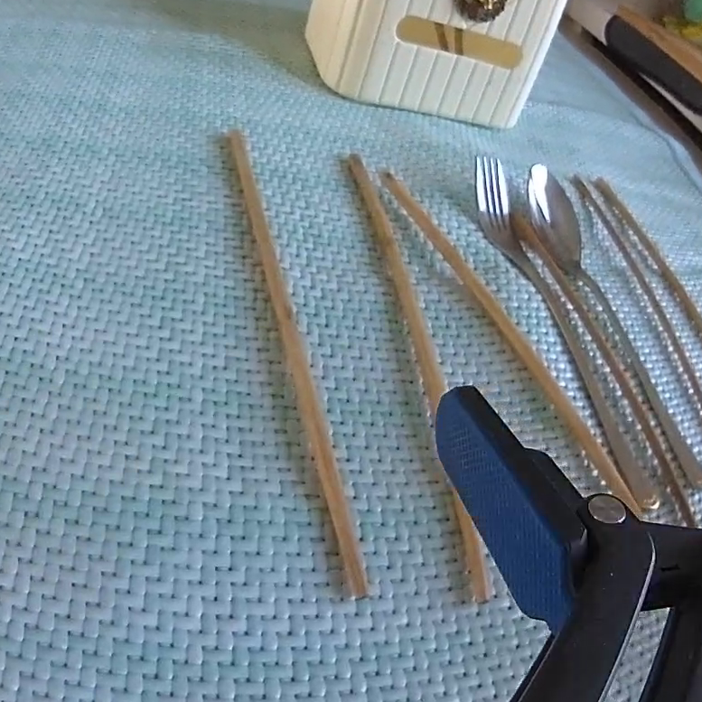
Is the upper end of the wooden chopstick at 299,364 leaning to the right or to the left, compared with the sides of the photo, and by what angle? 15 degrees left
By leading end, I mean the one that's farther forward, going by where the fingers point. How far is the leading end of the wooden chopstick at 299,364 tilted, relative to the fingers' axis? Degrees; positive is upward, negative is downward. 27
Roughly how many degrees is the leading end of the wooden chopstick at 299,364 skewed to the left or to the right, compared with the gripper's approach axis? 8 degrees left
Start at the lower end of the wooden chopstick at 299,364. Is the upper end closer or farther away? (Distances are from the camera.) farther away
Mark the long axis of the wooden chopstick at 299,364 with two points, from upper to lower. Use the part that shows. 231,131 and 360,597
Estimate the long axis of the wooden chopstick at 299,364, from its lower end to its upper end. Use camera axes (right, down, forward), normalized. (-0.29, -0.81, 0.51)
